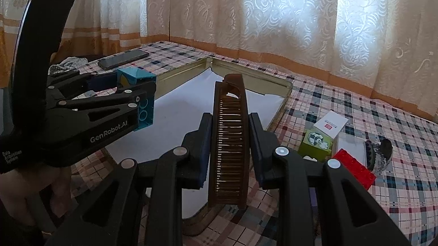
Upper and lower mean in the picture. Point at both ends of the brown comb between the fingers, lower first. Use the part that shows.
(229, 208) and (229, 73)
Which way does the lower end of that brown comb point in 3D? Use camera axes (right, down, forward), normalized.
(-0.03, 0.92, -0.38)
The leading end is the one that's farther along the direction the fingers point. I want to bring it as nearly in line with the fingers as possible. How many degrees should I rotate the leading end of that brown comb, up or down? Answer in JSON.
{"turn": "down", "degrees": 36}
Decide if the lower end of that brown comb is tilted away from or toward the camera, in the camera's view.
Toward
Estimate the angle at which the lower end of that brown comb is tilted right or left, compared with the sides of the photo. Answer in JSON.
{"direction": "none", "degrees": 0}
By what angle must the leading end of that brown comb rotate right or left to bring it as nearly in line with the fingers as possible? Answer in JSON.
{"turn": "none", "degrees": 0}
